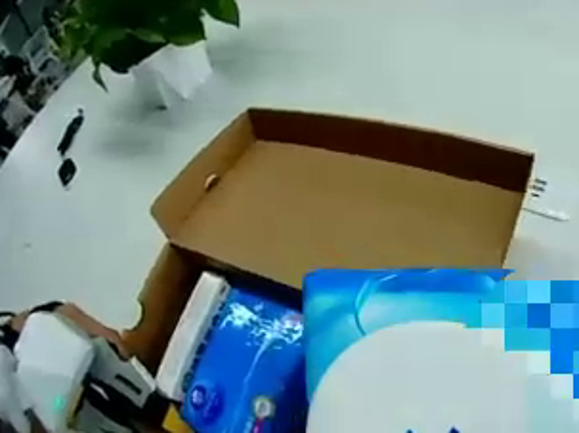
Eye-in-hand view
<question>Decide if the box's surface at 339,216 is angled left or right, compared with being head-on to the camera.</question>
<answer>left</answer>
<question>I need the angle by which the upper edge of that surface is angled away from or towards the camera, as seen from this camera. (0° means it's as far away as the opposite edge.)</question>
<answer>44° away from the camera</answer>
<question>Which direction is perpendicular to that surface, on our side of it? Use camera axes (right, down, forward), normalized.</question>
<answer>[-0.29, -0.68, -0.67]</answer>
